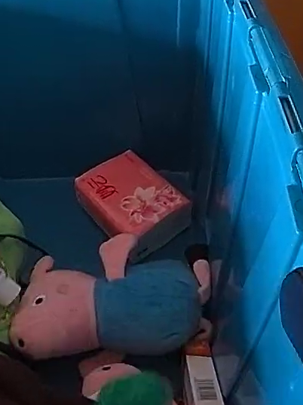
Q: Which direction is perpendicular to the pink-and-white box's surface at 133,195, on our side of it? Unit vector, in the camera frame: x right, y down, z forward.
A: [-0.05, -0.63, -0.78]
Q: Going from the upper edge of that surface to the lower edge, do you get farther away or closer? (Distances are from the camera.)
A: Closer.
